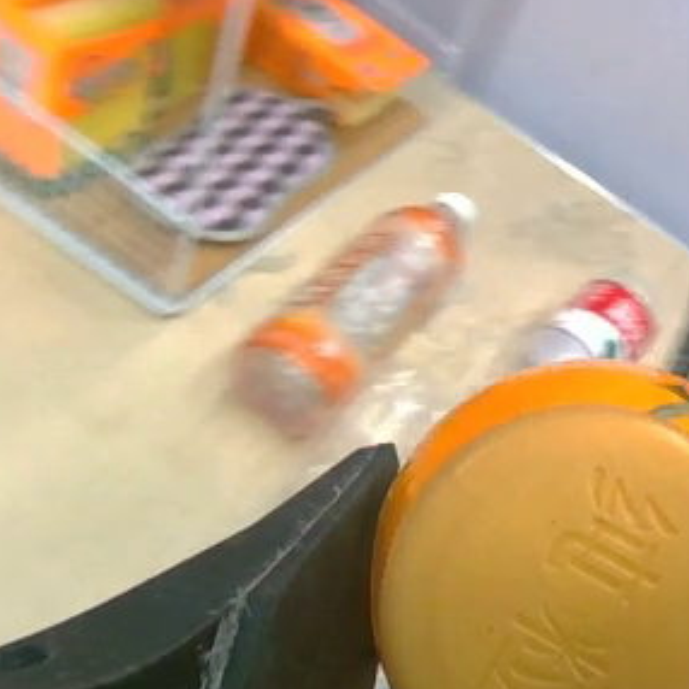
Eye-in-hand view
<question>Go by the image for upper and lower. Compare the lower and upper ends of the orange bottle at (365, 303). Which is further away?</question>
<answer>Upper.</answer>
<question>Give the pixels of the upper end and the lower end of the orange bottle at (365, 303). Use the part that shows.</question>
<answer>(468, 198) and (258, 413)</answer>
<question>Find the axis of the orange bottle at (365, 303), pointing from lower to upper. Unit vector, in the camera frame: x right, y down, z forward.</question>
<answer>[0.53, -0.58, 0.61]</answer>
